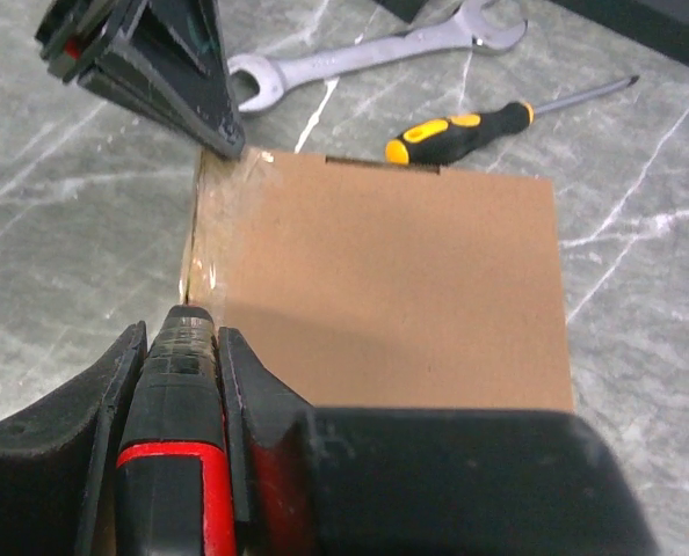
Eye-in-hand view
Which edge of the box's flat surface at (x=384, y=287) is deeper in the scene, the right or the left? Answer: Right.
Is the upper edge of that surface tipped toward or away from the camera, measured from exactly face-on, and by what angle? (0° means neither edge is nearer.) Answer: Away by 15°.
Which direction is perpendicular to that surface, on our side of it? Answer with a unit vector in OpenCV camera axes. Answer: (0.31, -0.25, -0.92)
